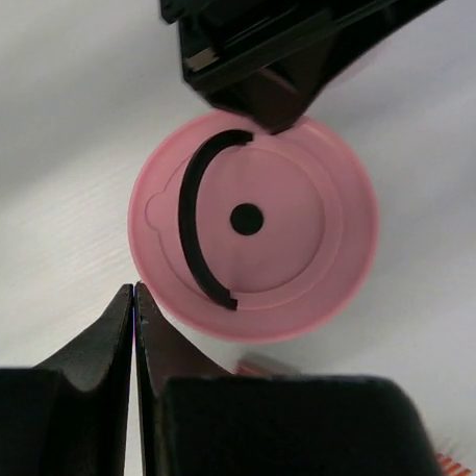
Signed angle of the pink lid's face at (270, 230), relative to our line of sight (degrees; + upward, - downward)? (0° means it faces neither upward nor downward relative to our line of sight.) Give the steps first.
Normal (right, down, forward): (0.01, -0.10, -1.00)
Result: 6

